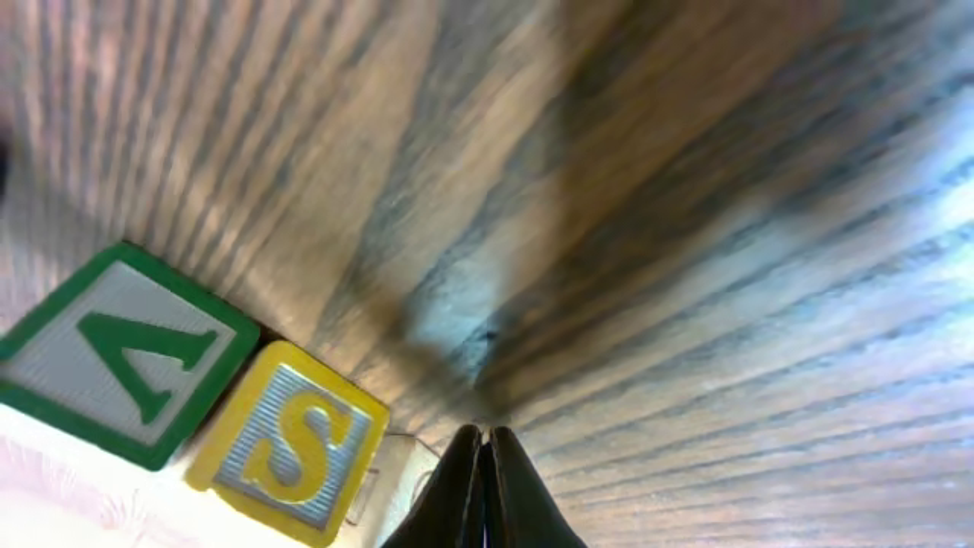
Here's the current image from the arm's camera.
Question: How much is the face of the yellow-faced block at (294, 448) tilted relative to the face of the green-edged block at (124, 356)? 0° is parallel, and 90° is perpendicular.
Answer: 3°

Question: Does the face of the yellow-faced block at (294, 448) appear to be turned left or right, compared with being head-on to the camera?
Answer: right

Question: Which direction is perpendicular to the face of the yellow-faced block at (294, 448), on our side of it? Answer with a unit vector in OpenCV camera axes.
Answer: [0.65, -0.32, -0.69]

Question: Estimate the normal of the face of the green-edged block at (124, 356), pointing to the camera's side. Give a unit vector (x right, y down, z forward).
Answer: [0.64, -0.36, -0.68]

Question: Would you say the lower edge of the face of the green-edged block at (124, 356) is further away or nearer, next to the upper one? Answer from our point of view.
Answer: nearer

